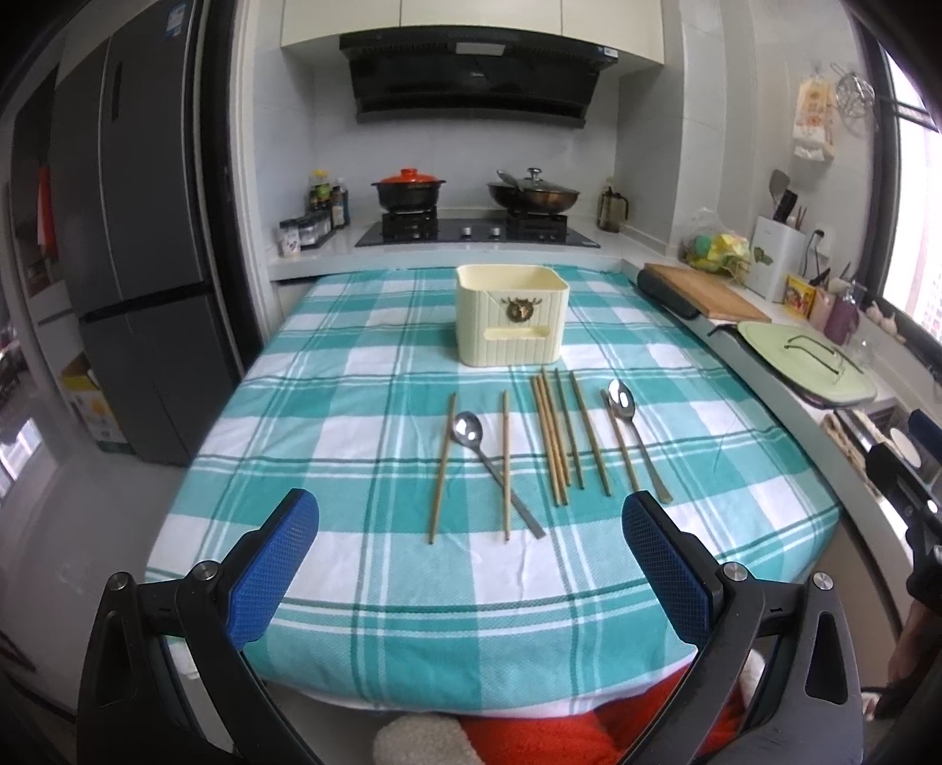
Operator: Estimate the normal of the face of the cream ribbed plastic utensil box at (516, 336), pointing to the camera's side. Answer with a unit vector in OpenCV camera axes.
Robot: x=0.12, y=0.57, z=-0.81
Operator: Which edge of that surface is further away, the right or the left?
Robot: The right edge.
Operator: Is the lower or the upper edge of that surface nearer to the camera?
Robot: The upper edge.
